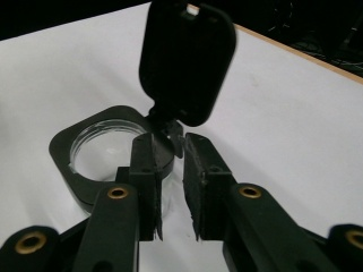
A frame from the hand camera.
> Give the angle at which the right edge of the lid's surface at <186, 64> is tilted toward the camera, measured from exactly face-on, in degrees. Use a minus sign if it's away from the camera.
36
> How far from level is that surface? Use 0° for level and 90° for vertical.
76 deg
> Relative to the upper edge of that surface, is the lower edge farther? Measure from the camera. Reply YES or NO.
YES
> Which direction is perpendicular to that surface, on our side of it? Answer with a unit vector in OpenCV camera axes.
(-0.60, 0.35, -0.72)
